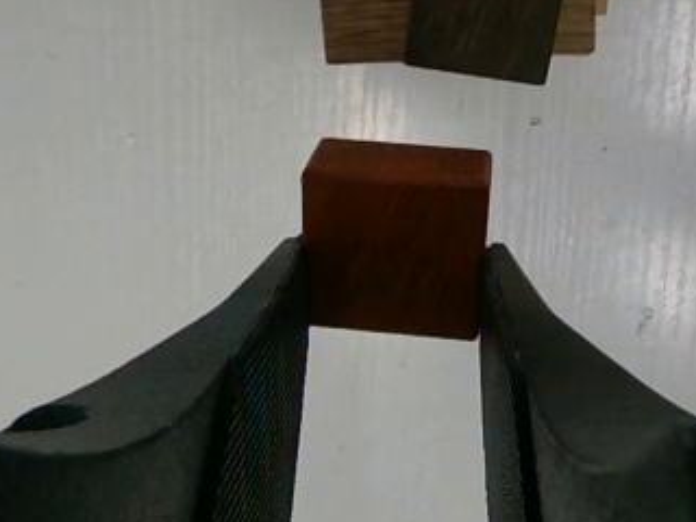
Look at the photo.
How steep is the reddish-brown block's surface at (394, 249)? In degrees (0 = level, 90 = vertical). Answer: 1 deg.
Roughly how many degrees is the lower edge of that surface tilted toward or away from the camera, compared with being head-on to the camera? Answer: Away by 27 deg.
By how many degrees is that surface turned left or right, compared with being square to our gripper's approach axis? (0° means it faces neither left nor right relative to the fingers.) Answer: Left by 3 deg.
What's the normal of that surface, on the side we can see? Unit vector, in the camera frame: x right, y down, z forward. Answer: [-0.14, 0.46, -0.88]
